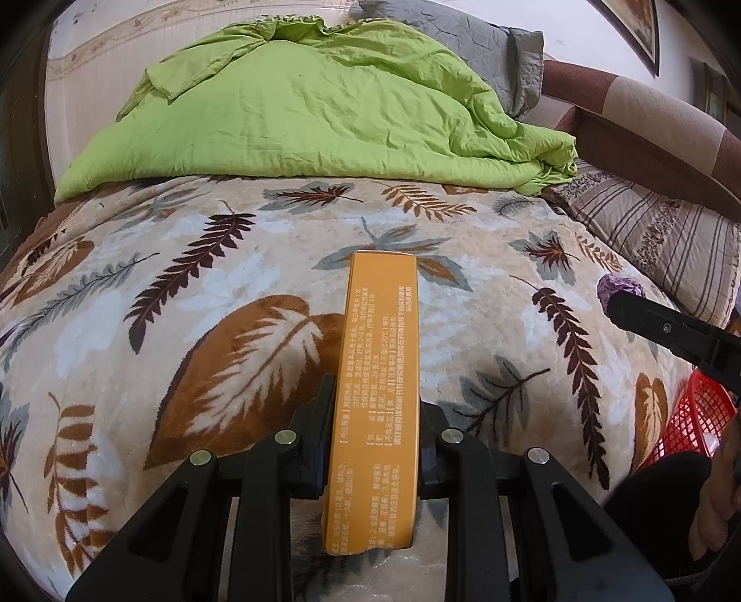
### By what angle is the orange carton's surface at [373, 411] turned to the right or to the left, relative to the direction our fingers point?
2° left

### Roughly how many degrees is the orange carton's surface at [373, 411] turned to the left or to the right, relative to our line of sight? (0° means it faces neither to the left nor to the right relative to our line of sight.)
0°

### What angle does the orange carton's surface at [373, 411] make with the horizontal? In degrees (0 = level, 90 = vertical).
20°

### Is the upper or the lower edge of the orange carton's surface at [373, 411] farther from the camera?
Upper

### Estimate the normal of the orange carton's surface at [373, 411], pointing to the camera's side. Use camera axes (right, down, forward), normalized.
(-0.01, -0.52, -0.85)

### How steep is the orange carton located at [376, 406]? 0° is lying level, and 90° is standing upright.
18°

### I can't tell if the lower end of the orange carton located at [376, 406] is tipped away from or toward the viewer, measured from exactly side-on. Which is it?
Toward

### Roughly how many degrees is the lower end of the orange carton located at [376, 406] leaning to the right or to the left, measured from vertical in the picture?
3° left

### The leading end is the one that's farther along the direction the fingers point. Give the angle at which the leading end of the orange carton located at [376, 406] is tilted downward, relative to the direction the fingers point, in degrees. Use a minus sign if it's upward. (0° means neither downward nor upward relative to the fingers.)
-45

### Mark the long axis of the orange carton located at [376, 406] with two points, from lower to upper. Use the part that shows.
[366, 557] and [383, 251]

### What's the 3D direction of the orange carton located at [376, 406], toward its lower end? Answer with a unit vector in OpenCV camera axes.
(-0.06, 0.85, -0.52)

